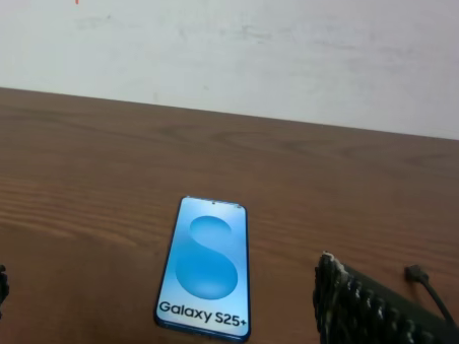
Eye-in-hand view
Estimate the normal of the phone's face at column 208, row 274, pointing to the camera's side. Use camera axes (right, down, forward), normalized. [0.16, -0.82, -0.55]
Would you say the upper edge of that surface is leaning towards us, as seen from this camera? no
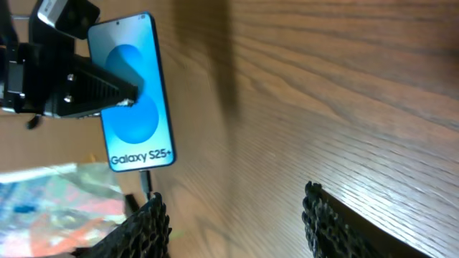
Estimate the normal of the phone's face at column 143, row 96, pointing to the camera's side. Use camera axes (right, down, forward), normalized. [-0.15, 0.09, -0.99]
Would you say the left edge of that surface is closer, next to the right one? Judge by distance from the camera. no
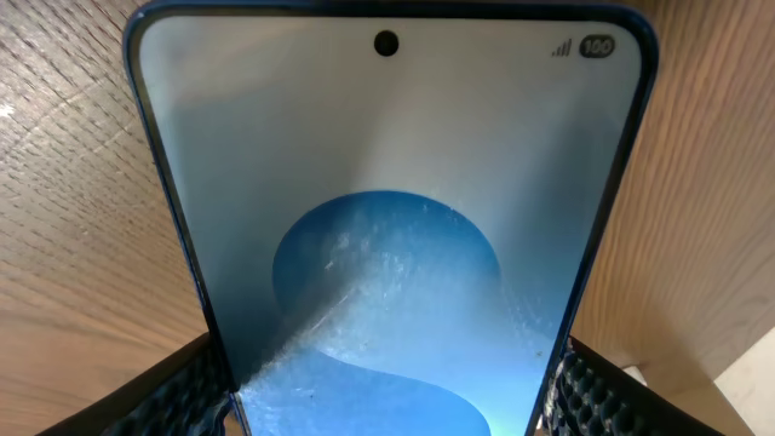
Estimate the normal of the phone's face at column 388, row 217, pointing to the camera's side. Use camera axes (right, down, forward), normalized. [-0.05, 0.45, -0.89]
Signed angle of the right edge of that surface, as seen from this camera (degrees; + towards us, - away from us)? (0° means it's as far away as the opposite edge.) 3
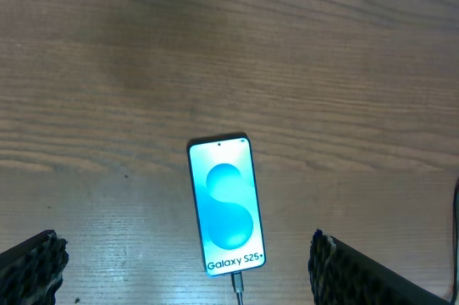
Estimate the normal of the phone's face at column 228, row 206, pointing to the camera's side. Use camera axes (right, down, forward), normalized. [0.26, 0.01, -0.97]
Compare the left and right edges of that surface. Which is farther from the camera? the right edge
